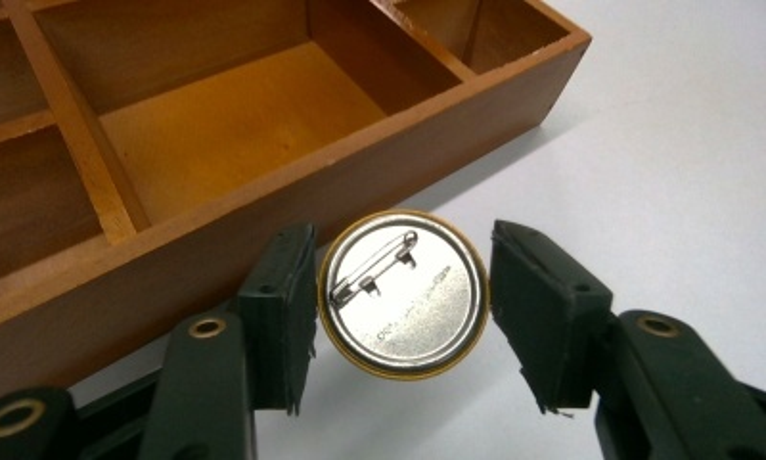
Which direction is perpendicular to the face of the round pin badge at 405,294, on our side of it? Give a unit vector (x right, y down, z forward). [0.05, -0.27, -0.96]
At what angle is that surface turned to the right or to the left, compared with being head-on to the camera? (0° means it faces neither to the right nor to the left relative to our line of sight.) 6 degrees to the right.
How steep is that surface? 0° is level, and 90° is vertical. 15 degrees.
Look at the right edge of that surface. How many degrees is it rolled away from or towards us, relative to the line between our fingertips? 0 degrees.
